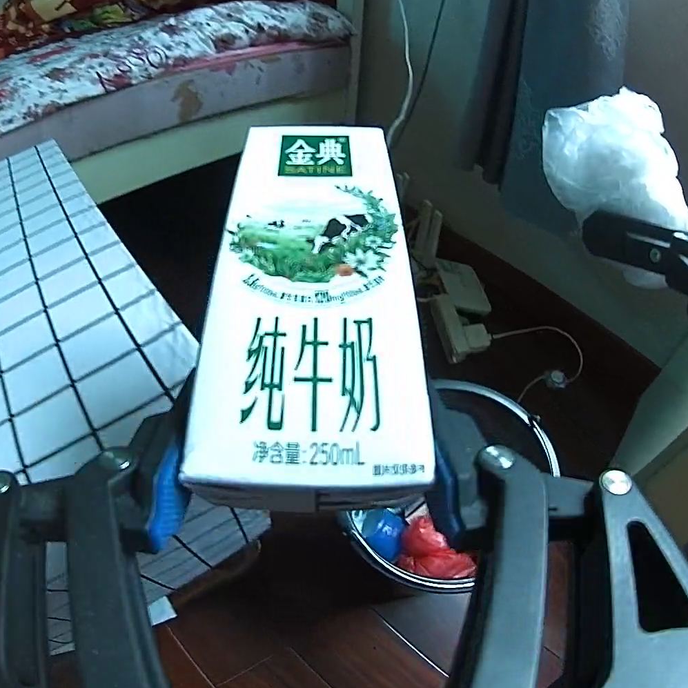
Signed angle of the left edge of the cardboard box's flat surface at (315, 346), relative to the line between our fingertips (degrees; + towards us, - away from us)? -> -1
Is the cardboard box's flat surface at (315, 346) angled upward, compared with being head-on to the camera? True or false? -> True.
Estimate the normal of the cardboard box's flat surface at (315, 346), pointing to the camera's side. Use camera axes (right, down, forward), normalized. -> (0.07, -0.51, -0.86)
